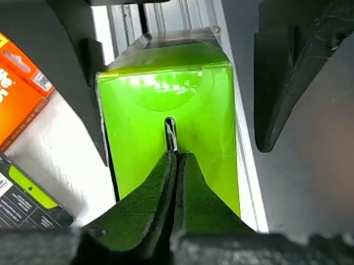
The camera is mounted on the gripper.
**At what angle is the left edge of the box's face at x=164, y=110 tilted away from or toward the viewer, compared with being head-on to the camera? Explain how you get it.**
Normal (right, down, forward): x=0.00, y=0.25, z=-0.97
Result: Away from the viewer by 2 degrees

